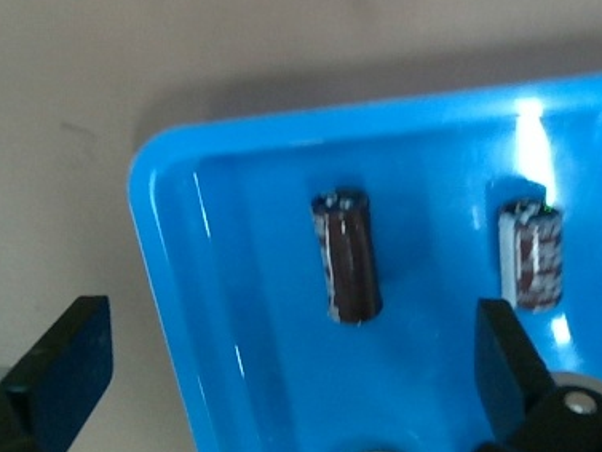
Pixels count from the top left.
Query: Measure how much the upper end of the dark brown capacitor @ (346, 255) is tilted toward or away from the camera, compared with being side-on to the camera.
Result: 28 deg toward
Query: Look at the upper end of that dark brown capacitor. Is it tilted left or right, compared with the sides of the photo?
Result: left
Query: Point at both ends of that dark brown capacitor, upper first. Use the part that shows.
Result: (332, 190) and (360, 322)
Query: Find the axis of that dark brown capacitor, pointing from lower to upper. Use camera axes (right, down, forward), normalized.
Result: [-0.21, -0.88, -0.42]
